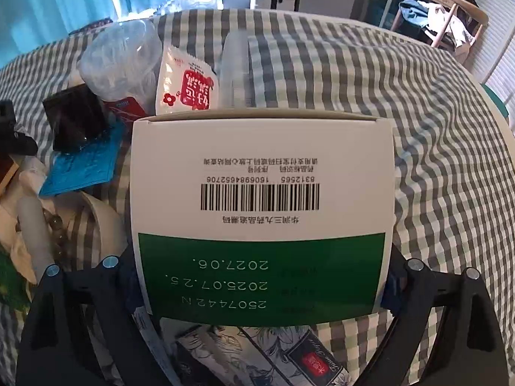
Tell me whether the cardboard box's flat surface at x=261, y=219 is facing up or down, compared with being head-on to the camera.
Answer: Down.
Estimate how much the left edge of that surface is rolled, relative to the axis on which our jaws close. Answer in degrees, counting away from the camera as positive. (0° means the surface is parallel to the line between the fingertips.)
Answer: -1
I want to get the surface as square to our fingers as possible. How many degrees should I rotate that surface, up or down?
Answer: Turn it 20 degrees down.
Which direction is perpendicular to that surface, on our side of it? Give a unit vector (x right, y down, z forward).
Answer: (-0.01, 0.10, -1.00)
